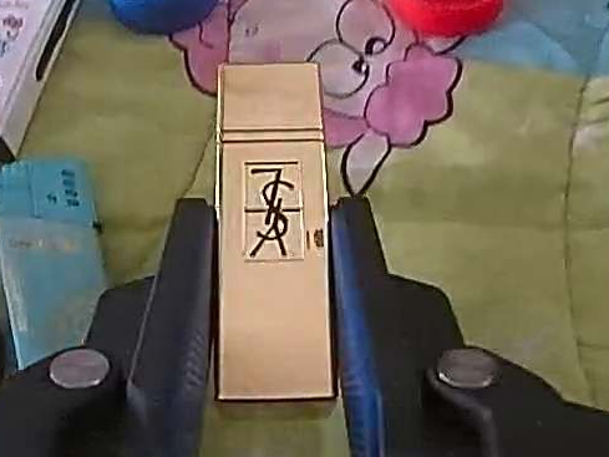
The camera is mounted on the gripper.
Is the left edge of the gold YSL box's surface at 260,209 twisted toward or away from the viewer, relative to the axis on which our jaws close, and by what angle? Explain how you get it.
Normal (right, down, forward): (-0.04, -0.46, -0.89)
Line between the fingertips: (1.00, 0.00, 0.04)
Result: Away from the viewer by 4°.
